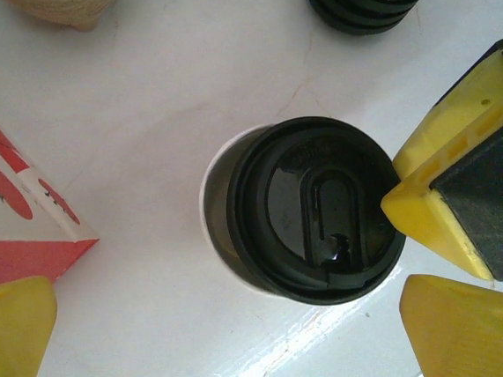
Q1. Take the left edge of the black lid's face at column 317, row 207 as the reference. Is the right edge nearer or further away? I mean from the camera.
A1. further away

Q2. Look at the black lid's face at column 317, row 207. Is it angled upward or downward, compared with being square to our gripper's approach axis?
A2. up

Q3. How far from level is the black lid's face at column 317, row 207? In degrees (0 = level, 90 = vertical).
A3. 4°

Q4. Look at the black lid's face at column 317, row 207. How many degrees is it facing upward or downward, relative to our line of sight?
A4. up by 2°

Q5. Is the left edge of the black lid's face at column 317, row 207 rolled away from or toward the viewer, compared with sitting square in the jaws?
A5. toward

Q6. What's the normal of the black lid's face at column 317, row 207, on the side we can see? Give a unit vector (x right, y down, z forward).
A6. (0.22, -0.08, -0.97)

